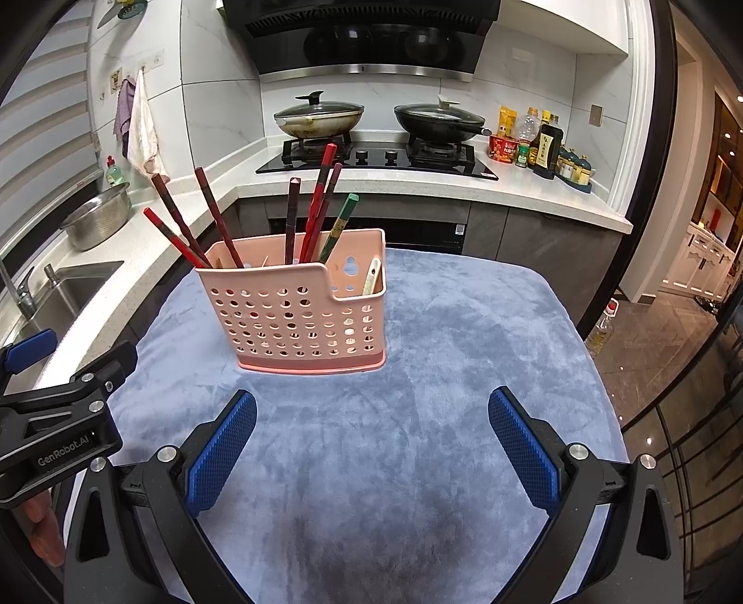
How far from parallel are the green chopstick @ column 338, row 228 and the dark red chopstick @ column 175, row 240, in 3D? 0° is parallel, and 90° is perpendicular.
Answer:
44 degrees
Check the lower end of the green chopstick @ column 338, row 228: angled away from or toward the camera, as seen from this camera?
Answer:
away
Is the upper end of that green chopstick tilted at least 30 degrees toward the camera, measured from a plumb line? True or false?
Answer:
false
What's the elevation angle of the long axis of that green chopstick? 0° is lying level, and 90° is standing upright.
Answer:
61 degrees
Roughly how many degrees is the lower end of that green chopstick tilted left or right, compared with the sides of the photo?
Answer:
27 degrees left
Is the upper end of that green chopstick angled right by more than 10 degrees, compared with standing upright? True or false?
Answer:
true
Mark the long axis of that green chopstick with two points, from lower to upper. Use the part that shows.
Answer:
column 321, row 262 and column 355, row 194
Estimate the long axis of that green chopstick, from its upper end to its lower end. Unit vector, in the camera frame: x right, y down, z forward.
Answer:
x=-0.42, y=0.51, z=0.75
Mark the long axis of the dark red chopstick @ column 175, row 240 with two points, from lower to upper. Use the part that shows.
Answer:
column 207, row 272 and column 145, row 208
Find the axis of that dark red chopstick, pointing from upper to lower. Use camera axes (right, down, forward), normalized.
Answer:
x=0.32, y=0.55, z=0.77
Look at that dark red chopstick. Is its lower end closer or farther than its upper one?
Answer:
farther
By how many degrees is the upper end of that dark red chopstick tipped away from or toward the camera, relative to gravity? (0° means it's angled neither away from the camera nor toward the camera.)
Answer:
3 degrees away
